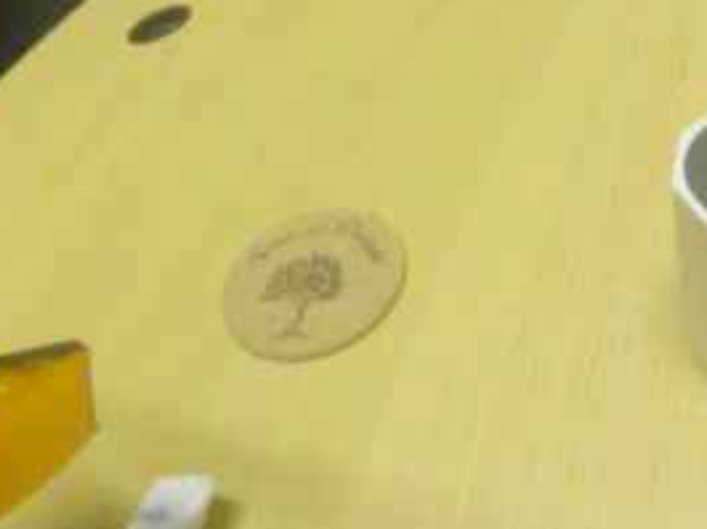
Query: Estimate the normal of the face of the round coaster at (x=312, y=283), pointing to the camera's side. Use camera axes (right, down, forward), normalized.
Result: [-0.29, -0.65, -0.70]
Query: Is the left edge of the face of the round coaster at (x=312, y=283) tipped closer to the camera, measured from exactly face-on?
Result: Nope.
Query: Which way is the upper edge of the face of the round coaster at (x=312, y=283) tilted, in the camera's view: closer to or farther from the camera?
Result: Farther.
